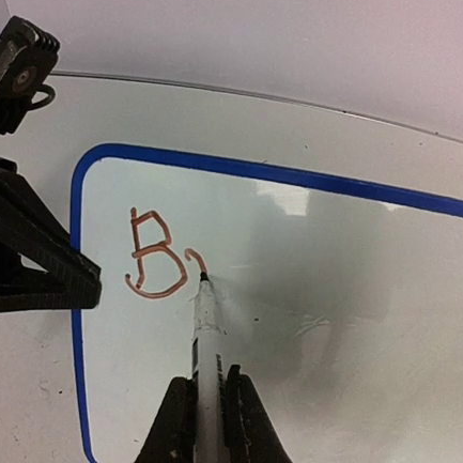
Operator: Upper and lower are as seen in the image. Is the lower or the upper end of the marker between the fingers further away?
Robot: upper
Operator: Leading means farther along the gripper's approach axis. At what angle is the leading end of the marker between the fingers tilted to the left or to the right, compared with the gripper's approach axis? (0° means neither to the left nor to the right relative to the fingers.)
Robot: left by 1 deg
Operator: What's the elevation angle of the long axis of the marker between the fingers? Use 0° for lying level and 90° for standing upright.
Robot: 35 deg
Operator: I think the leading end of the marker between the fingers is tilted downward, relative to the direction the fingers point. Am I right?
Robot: yes
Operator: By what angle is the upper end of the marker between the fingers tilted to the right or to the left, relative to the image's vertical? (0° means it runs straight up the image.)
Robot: left by 2 deg
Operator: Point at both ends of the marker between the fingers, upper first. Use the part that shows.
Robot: (205, 273) and (210, 462)
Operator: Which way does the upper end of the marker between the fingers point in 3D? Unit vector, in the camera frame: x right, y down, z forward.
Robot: x=-0.08, y=-0.25, z=0.96
